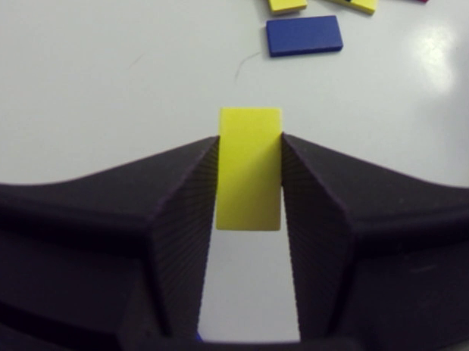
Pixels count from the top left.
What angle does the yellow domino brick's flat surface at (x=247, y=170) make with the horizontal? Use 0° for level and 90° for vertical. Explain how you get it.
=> Normal (right, down, forward): x=-0.03, y=0.07, z=-1.00
Up: x=-0.07, y=-0.10, z=-0.99
Result: 10°
